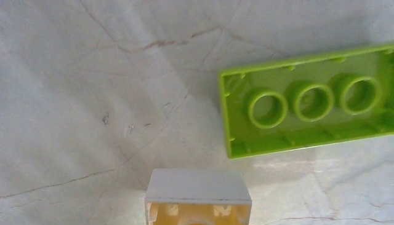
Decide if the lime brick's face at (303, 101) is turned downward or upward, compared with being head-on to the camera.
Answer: Down.
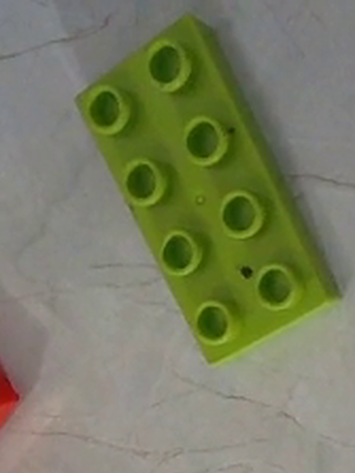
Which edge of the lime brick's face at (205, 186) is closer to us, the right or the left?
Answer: Right.
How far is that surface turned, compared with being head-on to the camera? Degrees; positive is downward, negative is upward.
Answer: -4
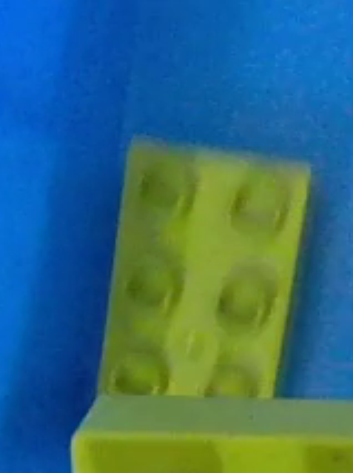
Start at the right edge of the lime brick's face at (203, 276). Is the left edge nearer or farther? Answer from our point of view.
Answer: Farther.
